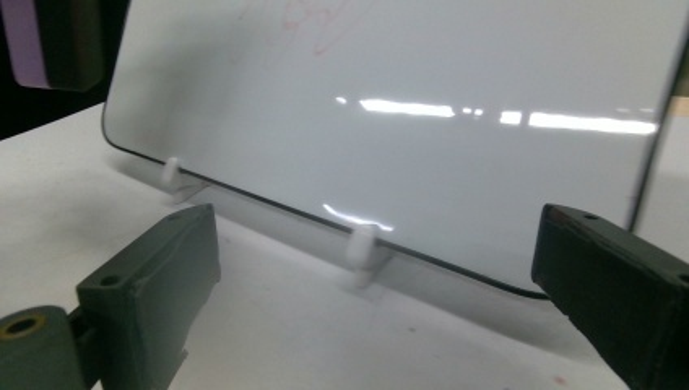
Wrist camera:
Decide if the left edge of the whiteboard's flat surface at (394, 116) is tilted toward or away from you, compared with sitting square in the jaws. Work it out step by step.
Normal (right, down, forward): [-0.47, -0.11, -0.88]
Line between the fingertips: [1.00, 0.01, 0.01]
Result: away
